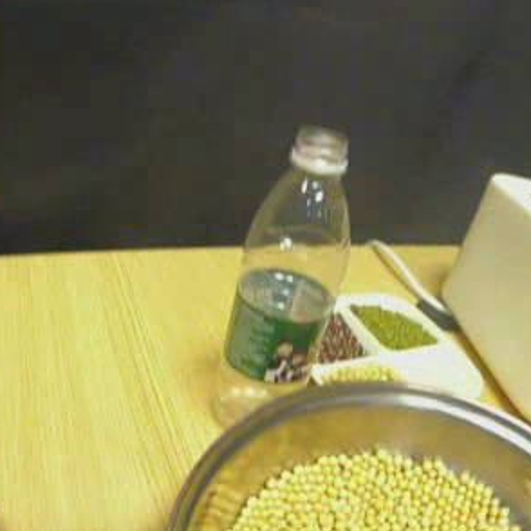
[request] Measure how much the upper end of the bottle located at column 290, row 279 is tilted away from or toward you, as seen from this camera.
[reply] 22° toward
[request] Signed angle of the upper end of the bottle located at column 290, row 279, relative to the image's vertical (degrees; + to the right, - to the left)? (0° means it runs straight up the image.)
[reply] 15
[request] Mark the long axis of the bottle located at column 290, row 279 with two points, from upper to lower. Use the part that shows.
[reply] column 325, row 128 and column 245, row 428
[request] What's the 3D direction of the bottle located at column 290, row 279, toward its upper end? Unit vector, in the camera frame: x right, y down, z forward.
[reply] [0.20, -0.92, -0.33]
